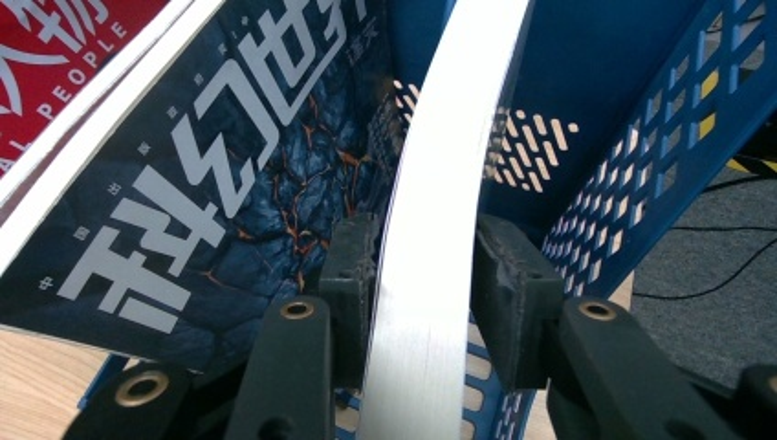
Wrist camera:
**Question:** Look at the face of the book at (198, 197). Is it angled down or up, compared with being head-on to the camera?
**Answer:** Down

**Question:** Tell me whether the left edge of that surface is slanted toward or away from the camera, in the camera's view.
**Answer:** Toward the camera

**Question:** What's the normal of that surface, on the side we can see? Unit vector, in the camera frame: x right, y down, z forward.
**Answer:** (0.92, 0.23, -0.33)

